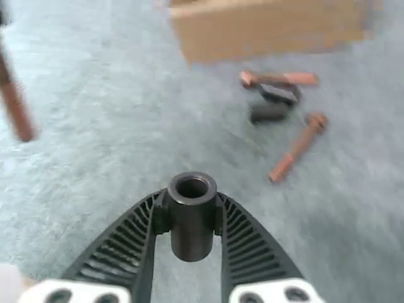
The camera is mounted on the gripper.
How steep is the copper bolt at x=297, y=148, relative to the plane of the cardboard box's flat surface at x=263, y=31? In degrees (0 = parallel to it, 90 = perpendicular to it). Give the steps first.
Ends: upper x=324, y=114; lower x=271, y=181
Axis, lower to upper (right, down, forward): [0.64, -0.75, 0.17]
Other normal: [-0.06, 0.88, -0.47]
Result: 51 deg
